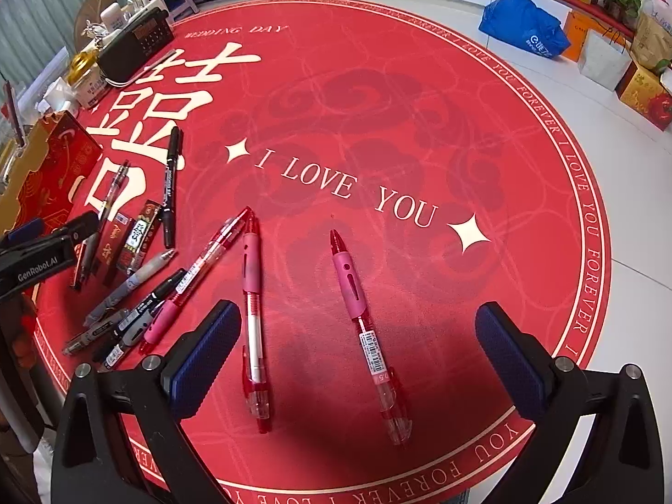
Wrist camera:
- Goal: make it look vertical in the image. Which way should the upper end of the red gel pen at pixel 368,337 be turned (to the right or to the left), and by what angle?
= Turn it to the right by 19°.
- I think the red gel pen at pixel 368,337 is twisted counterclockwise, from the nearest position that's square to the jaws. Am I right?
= Yes.
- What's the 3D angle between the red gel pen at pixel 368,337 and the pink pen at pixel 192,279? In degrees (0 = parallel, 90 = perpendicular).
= 52°.
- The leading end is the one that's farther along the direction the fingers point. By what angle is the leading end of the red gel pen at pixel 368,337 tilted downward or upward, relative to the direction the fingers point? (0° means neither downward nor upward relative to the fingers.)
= Upward by 48°.
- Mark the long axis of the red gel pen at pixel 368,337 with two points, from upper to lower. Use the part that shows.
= 333,229 and 405,443
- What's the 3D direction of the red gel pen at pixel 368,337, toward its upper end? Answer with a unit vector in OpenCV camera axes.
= x=-0.27, y=-0.89, z=0.37
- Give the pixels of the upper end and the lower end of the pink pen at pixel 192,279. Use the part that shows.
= 249,208 and 141,354
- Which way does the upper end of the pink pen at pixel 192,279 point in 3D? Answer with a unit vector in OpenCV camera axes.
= x=0.59, y=-0.78, z=0.21
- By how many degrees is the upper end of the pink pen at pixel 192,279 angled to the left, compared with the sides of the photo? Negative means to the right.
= -36
